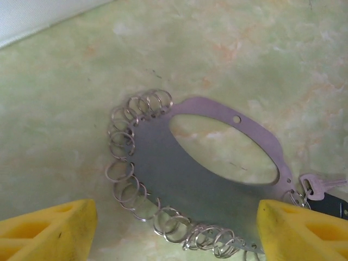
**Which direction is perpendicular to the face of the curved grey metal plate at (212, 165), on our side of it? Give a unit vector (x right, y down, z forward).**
(0.16, -0.32, -0.93)

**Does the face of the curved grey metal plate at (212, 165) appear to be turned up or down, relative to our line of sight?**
up

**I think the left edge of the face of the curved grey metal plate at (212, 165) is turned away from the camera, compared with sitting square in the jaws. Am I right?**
no

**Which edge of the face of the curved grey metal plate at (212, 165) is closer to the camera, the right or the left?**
left

